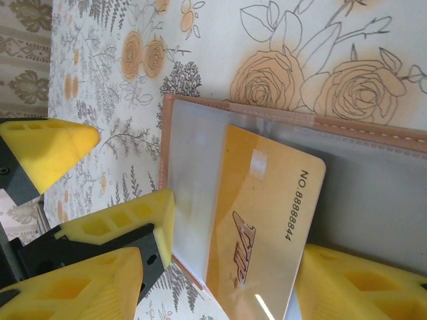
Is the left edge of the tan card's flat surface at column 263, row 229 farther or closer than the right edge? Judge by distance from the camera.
Farther.
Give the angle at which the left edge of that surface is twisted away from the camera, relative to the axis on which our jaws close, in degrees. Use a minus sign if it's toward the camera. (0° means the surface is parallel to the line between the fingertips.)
55
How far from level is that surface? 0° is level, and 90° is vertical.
7°.
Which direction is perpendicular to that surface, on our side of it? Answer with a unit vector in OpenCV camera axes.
[-0.83, 0.00, -0.57]
